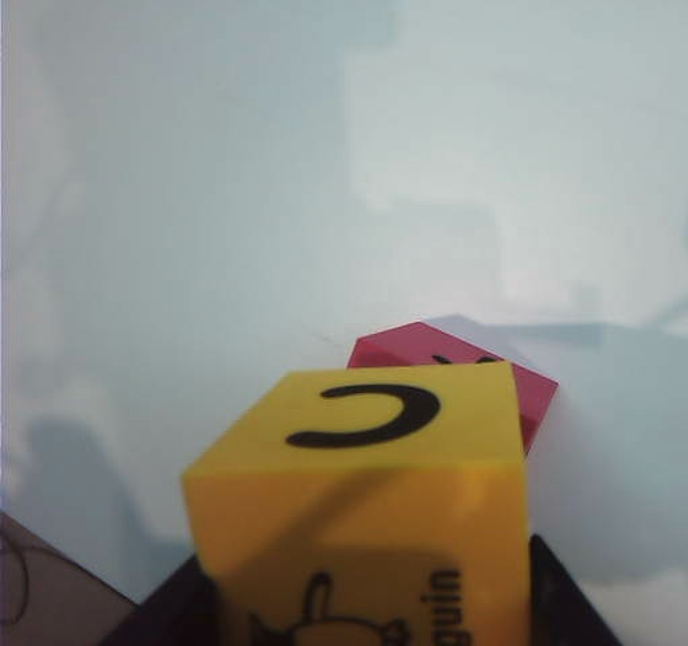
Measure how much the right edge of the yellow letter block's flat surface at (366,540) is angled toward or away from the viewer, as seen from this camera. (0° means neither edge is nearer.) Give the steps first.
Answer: Normal (right, down, forward): (-0.23, 0.04, -0.97)
Result: 11° toward.
